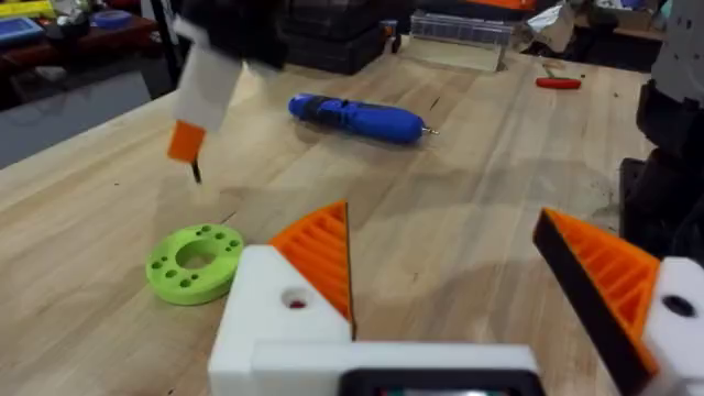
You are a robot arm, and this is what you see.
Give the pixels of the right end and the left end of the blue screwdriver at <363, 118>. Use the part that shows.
<436, 135> and <289, 102>

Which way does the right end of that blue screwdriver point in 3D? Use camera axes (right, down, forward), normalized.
[0.89, 0.27, -0.36]

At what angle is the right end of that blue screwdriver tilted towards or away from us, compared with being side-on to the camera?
towards by 23°

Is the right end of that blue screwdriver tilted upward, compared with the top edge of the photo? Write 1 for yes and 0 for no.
0

